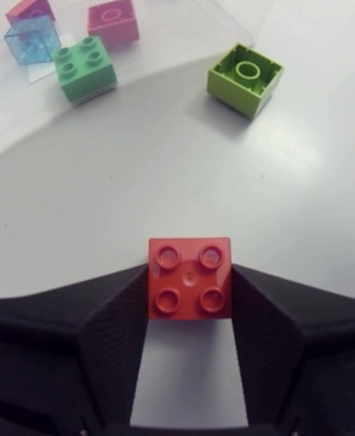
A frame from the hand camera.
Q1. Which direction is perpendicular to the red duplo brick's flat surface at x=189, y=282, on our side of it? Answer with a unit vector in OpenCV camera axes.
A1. (-0.03, -0.18, -0.98)

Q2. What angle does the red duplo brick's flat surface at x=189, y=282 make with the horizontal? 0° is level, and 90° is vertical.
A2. 3 deg

